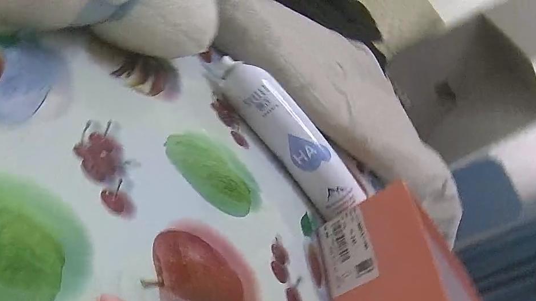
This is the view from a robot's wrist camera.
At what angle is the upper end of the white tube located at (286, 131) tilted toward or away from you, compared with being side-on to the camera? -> toward by 4°
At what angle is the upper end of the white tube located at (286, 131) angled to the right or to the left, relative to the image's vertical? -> left by 39°
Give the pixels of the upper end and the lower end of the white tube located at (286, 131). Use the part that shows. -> (220, 57) and (345, 212)
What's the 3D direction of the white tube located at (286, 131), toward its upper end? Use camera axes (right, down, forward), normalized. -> (-0.61, -0.79, -0.07)
